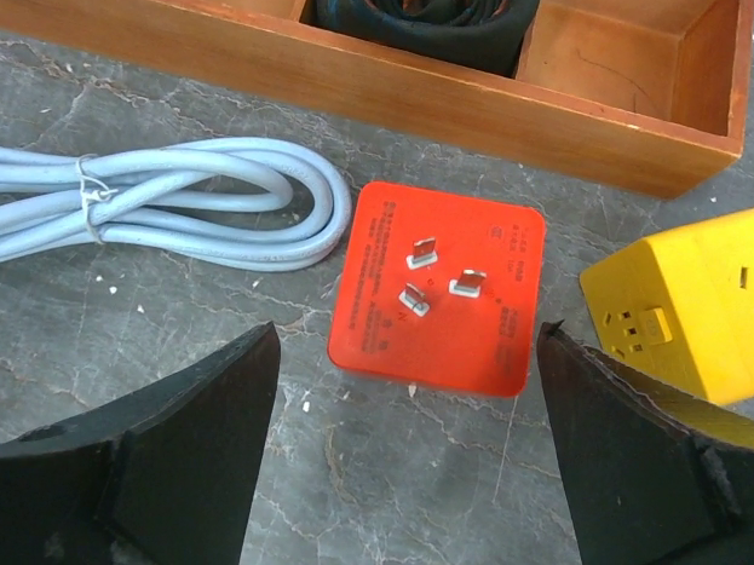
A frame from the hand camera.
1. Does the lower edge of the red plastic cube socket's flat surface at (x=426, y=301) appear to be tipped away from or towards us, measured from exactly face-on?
towards
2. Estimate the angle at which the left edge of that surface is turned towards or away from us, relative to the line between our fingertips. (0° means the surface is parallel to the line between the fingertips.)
towards by 2°
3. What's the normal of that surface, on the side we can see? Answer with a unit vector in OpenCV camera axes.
(-0.03, -0.22, -0.98)
